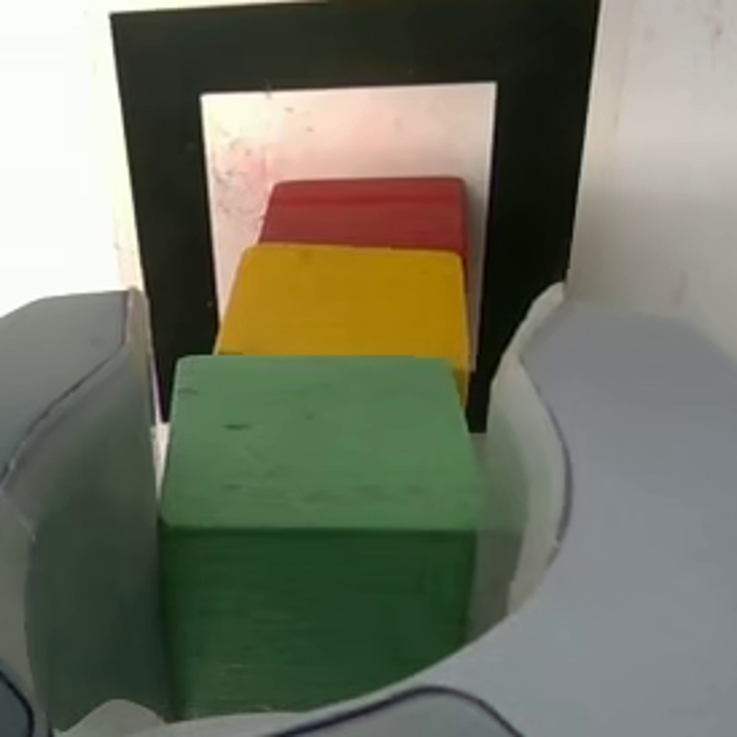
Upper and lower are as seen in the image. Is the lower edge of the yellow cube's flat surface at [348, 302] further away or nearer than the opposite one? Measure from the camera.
Nearer.
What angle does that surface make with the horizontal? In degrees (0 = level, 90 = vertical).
86 deg.
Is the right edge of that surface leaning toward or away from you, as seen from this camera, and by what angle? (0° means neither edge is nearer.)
2 deg away.
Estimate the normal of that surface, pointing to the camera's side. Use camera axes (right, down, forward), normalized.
x=0.03, y=-0.80, z=-0.60
